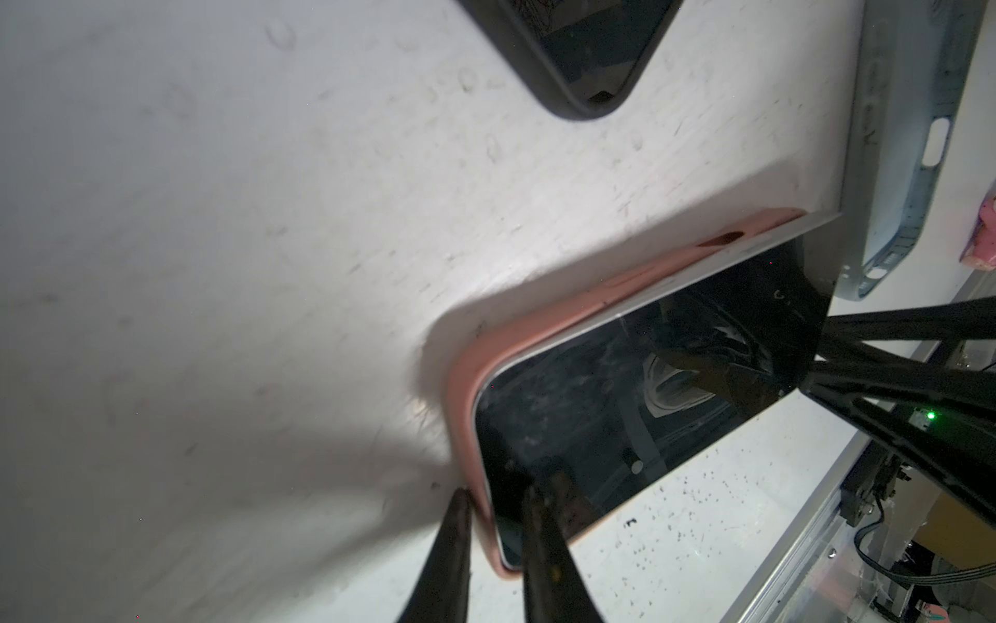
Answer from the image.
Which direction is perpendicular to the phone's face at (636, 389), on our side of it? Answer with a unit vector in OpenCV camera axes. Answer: [0.40, 0.33, -0.86]
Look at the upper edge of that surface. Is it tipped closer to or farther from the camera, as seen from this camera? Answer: Closer
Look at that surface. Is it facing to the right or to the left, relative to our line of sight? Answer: Right
